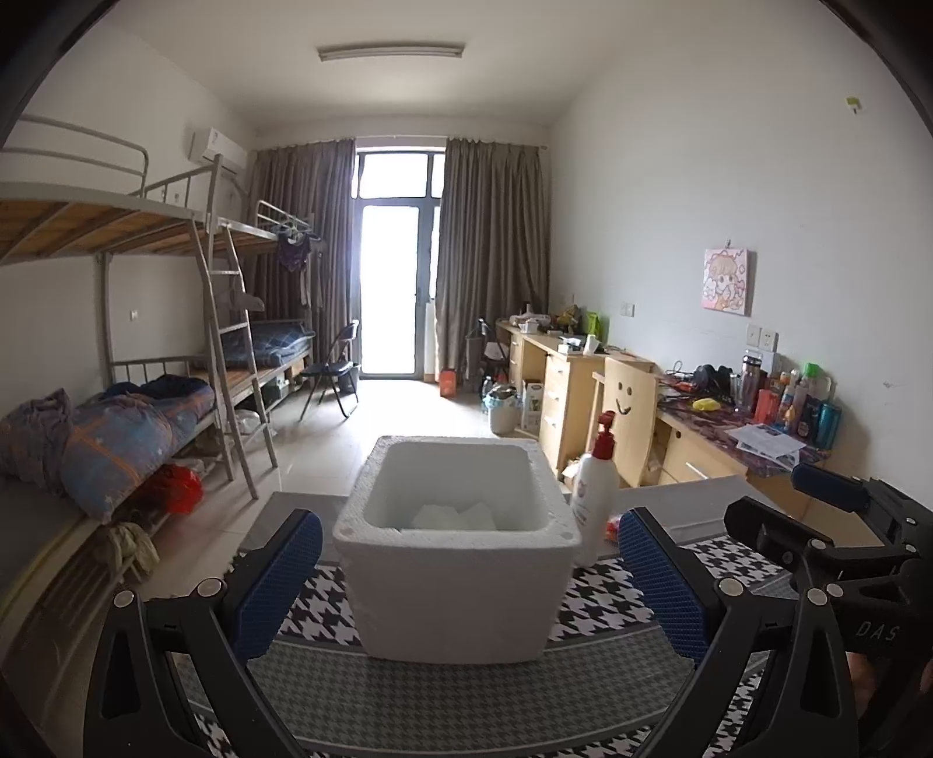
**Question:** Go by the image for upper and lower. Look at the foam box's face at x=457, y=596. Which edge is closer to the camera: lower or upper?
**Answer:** the upper edge

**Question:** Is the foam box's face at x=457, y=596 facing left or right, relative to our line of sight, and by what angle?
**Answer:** 0 deg

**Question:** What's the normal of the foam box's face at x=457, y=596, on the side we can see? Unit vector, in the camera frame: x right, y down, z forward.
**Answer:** x=0.02, y=0.26, z=-0.96

